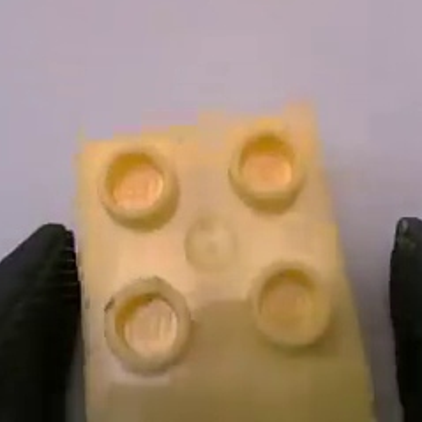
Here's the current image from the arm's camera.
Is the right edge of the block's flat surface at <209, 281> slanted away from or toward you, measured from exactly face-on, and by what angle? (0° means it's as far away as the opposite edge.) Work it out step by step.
Normal (right, down, forward): [-0.03, -0.18, -0.98]
Result: 2° toward me

